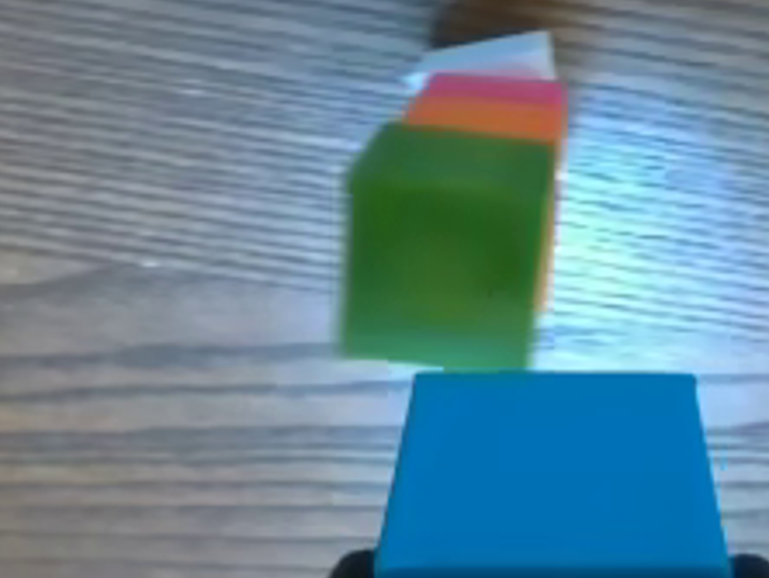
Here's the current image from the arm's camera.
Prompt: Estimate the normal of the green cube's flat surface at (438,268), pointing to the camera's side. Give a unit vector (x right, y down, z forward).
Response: x=-0.22, y=0.32, z=-0.92

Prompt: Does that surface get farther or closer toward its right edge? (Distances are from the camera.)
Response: closer

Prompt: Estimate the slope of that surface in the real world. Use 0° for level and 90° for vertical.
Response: 4°

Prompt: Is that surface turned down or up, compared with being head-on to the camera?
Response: down

